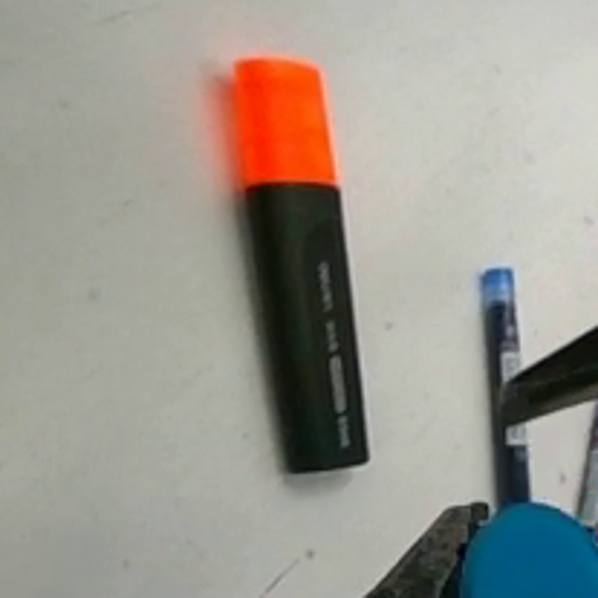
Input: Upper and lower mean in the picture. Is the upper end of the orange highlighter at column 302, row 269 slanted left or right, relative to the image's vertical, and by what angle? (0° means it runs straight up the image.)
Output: Left by 5°.
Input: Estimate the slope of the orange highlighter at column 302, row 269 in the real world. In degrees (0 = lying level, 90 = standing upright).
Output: 5°.
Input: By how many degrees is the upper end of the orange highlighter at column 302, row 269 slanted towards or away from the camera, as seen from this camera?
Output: Away by 7°.
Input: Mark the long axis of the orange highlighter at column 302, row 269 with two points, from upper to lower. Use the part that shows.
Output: column 283, row 58 and column 321, row 471
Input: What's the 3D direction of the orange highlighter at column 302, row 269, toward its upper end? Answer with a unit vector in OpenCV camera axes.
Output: x=-0.08, y=-0.99, z=0.10
